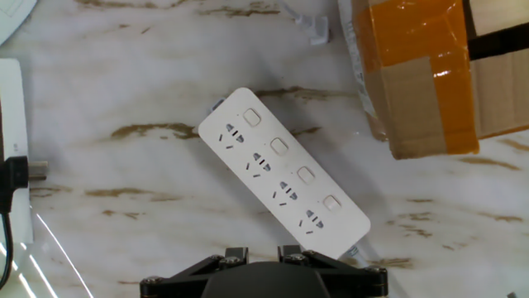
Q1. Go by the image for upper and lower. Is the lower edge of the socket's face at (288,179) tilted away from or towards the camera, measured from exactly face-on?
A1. away

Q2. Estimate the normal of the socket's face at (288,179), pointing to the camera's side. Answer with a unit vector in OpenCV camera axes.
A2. (-0.03, 0.09, -1.00)

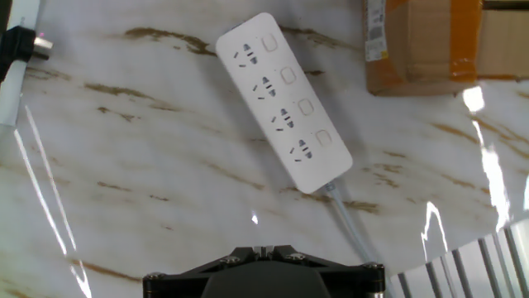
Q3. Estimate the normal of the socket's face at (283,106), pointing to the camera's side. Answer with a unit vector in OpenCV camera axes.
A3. (0.10, 0.06, -0.99)

